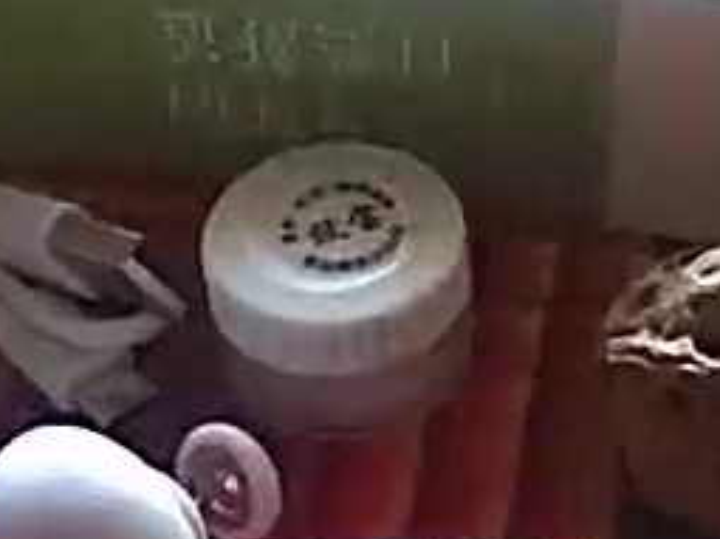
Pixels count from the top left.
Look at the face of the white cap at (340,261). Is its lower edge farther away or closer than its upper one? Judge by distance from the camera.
Closer
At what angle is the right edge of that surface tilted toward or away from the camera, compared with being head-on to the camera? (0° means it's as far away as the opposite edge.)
Toward the camera by 6 degrees
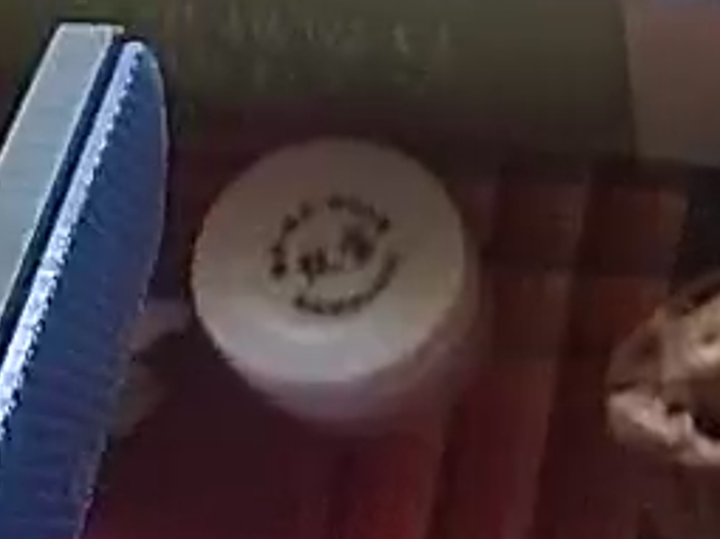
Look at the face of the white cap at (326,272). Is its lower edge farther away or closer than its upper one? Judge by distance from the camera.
Closer
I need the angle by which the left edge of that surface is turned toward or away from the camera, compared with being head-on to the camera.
Away from the camera by 14 degrees
